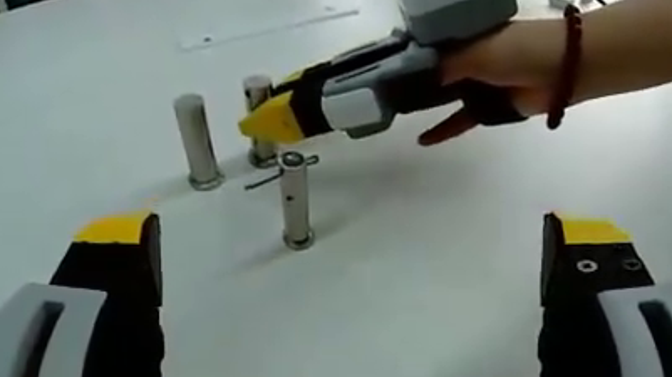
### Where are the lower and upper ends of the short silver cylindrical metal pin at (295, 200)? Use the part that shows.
(298, 249) and (292, 151)

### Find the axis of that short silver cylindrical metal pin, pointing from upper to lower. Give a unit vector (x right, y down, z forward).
(-0.04, 0.70, 0.71)

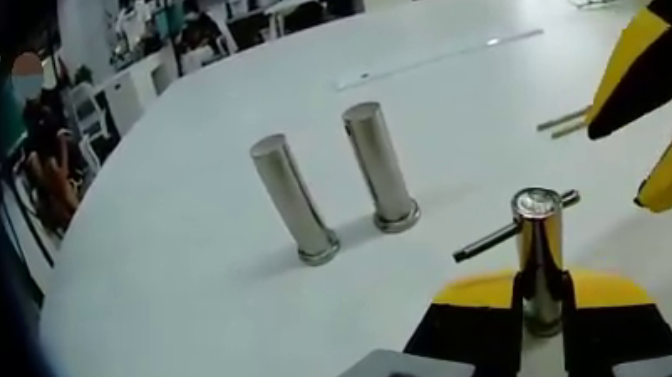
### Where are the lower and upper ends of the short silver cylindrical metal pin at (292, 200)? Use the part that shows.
(326, 261) and (264, 137)

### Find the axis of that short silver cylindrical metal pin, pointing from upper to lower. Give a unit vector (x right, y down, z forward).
(0.34, 0.79, 0.51)

